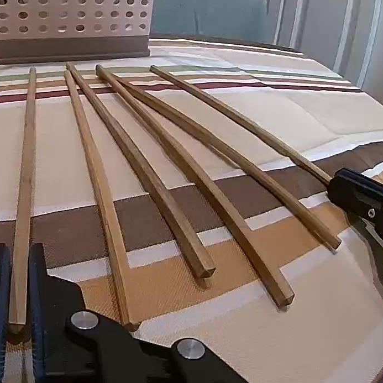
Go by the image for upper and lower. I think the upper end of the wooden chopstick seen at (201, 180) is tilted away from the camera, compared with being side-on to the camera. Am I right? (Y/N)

Y

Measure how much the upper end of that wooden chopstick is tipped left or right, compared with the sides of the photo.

Left by 39 degrees.

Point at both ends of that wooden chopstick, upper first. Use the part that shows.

(97, 66) and (288, 305)

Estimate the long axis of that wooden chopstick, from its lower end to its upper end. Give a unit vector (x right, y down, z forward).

(-0.49, -0.63, 0.60)

